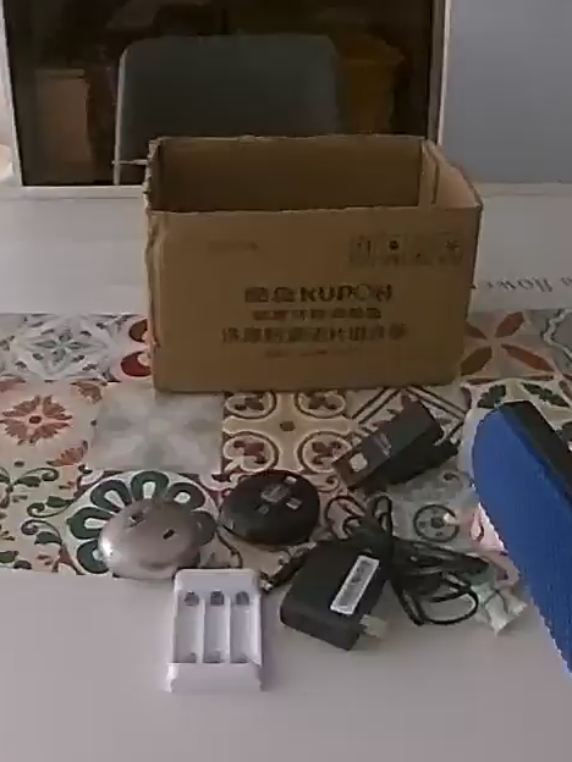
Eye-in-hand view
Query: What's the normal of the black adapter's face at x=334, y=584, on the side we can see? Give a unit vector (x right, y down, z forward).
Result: x=-0.10, y=-0.72, z=-0.68
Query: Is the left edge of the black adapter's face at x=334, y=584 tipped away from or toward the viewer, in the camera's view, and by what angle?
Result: away by 2°
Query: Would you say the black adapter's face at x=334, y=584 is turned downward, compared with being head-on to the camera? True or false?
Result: false
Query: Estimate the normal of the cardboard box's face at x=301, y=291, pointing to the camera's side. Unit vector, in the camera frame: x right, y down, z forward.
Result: x=0.09, y=0.63, z=-0.77
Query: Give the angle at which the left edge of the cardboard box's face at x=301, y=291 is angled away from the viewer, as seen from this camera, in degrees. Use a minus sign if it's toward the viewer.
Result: -8
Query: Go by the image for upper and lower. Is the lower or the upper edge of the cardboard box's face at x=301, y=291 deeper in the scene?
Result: lower
